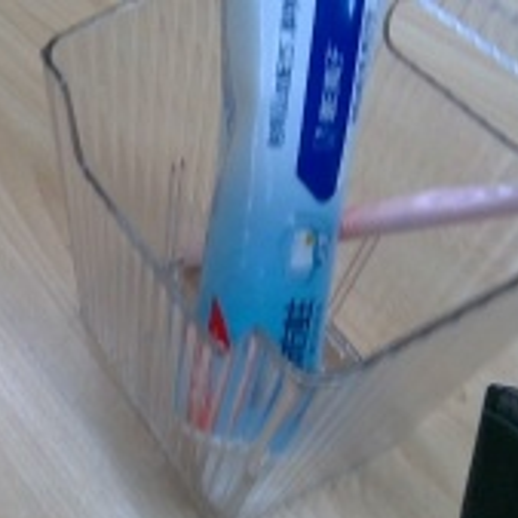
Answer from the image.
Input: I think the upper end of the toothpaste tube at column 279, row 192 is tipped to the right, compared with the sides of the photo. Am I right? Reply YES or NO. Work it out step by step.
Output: Ends: upper column 310, row 0; lower column 253, row 360
Result: YES
